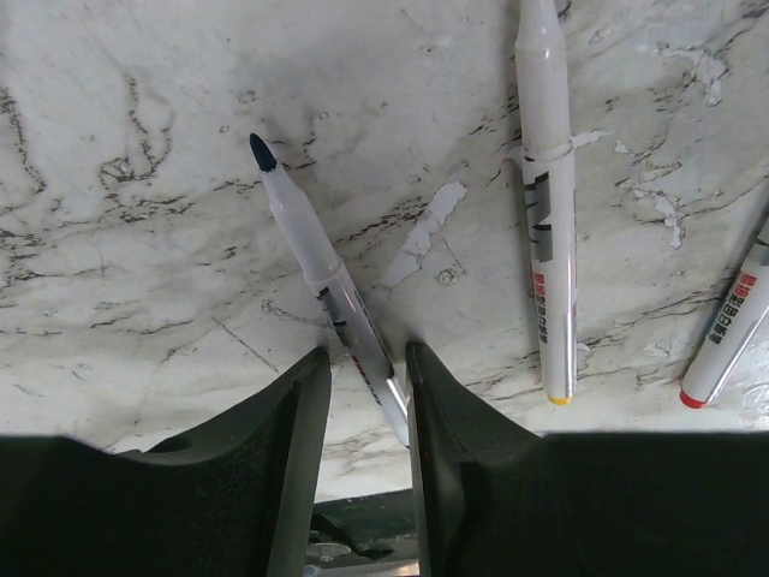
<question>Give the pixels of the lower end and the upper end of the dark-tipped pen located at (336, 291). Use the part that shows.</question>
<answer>(417, 442) and (252, 133)</answer>
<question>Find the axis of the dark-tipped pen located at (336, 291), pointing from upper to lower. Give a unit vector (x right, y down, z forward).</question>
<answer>[0.28, 0.67, 0.68]</answer>
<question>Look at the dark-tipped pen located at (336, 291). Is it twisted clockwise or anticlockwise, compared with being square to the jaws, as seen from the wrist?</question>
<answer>Anticlockwise.</answer>
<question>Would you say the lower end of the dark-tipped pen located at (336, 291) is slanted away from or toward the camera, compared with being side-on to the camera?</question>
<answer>Away.</answer>
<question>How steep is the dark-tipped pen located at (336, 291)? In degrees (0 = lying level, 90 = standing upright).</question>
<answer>2°.</answer>
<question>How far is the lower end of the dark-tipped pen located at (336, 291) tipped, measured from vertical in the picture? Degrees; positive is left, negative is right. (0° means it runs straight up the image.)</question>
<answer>-28</answer>
